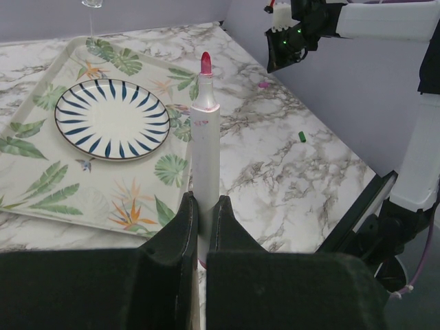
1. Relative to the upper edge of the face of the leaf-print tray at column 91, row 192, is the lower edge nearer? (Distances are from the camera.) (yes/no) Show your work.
Normal (right, down, forward): (0.34, -0.56, -0.76)
Result: Yes
